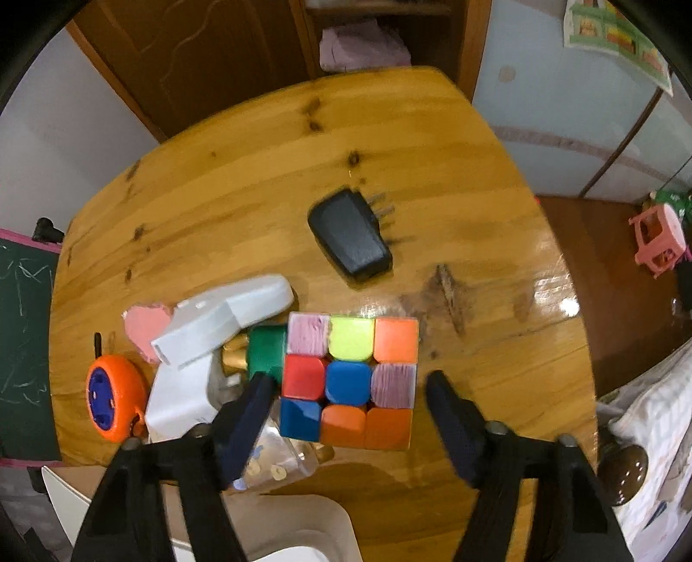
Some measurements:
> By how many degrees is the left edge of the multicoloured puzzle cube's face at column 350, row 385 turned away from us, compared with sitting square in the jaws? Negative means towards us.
7
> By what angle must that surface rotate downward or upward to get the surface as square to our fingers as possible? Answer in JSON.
{"turn": "down", "degrees": 28}
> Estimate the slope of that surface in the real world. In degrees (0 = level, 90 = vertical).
0 deg.
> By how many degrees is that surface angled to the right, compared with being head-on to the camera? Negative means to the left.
-6
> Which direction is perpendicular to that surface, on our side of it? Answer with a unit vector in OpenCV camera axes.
[-0.13, -0.31, -0.94]
